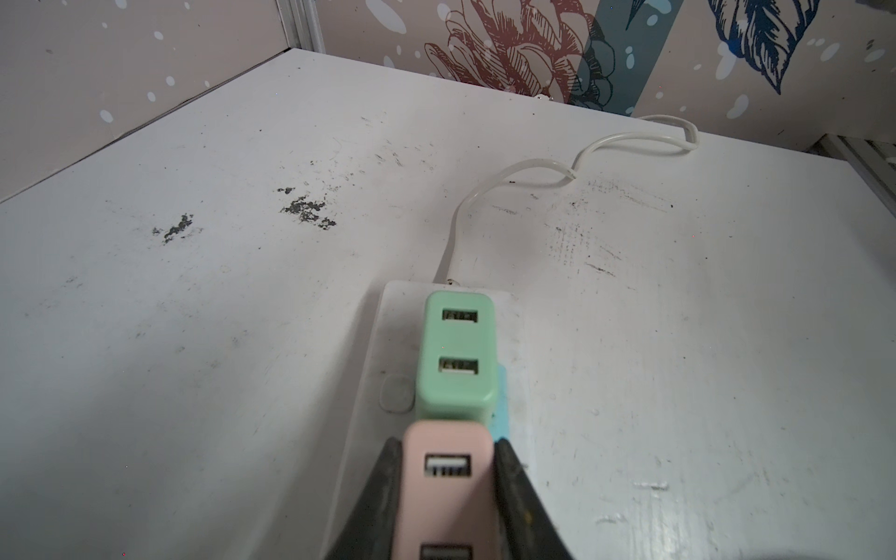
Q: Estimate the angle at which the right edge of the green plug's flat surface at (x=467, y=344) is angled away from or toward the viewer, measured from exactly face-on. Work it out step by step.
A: Normal (right, down, forward): x=0.03, y=-0.64, z=-0.77
Result: Away by 5°.
